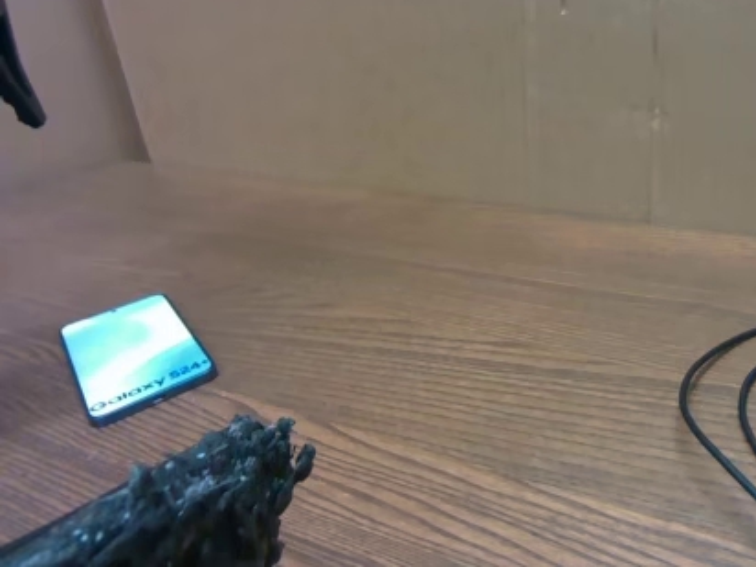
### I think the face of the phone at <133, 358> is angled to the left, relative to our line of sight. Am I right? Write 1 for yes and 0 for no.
1

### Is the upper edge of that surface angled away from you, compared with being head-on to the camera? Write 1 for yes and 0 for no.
1

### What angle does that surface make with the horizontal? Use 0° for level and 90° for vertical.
1°

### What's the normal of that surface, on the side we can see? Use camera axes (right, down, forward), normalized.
(-0.19, -0.86, -0.47)

